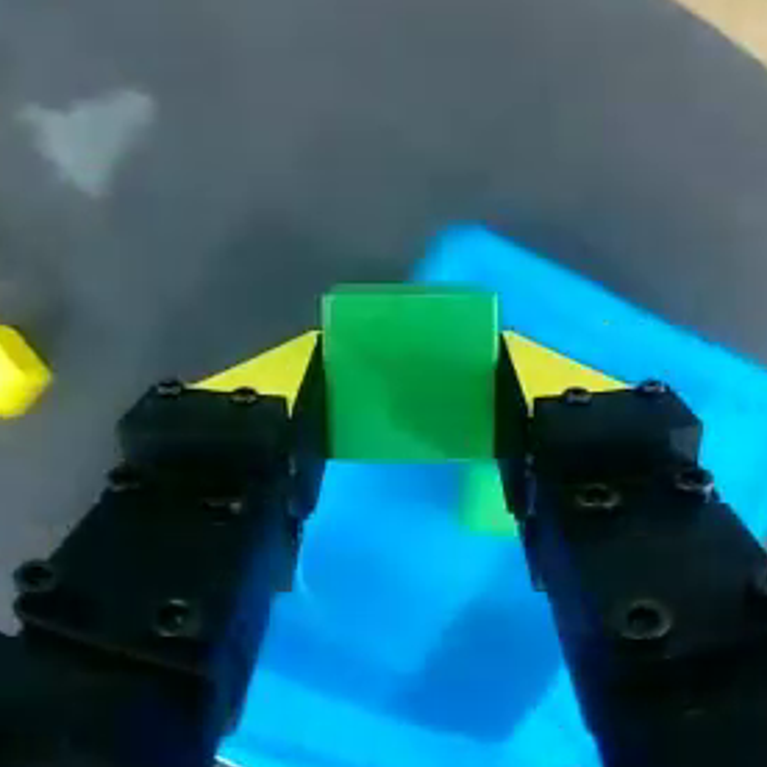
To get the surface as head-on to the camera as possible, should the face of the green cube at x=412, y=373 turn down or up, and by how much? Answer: Turn it 8 deg up
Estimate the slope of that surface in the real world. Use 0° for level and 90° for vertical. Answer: 10 deg
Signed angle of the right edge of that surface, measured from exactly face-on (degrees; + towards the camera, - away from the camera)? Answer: 2
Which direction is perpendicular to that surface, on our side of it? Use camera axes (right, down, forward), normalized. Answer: x=-0.08, y=0.16, z=-0.98
